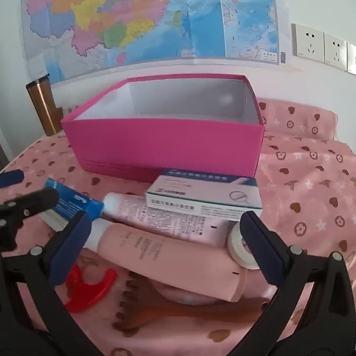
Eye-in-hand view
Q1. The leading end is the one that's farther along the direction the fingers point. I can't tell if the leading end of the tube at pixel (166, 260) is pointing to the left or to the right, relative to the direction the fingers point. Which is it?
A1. left

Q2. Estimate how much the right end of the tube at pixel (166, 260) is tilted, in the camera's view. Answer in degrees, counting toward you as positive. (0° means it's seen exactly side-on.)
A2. 6

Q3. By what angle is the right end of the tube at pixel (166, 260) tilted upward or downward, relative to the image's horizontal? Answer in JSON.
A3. {"direction": "down", "degrees": 18}

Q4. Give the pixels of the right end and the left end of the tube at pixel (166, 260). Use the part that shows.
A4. (246, 279) and (89, 228)

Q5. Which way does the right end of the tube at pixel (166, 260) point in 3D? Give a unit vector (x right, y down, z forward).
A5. (0.96, 0.24, -0.17)

